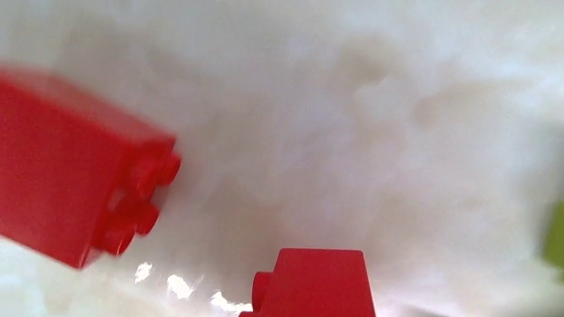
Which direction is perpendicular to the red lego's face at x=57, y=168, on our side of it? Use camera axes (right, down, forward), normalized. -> (-0.05, 0.12, -0.99)
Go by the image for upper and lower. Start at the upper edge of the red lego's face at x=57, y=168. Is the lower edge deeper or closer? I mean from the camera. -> deeper
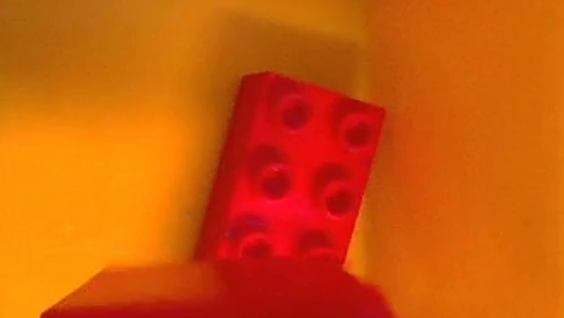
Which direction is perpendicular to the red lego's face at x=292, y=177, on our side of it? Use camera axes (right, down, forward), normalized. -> (0.29, 0.10, -0.95)
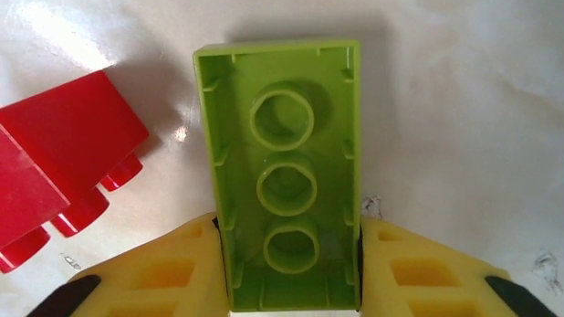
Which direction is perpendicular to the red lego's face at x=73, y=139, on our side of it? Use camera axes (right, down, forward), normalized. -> (0.83, -0.43, -0.35)
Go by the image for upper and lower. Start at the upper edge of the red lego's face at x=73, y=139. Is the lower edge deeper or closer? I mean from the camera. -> closer
